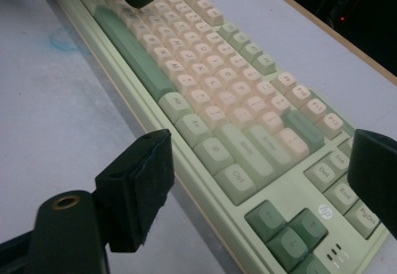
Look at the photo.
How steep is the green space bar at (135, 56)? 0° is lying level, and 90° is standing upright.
1°

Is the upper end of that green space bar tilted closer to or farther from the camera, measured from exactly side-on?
farther

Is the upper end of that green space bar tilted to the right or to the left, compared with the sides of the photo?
left

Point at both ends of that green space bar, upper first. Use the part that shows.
(98, 7) and (166, 96)

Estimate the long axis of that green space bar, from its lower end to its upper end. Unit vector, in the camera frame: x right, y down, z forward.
x=-0.54, y=-0.70, z=0.46

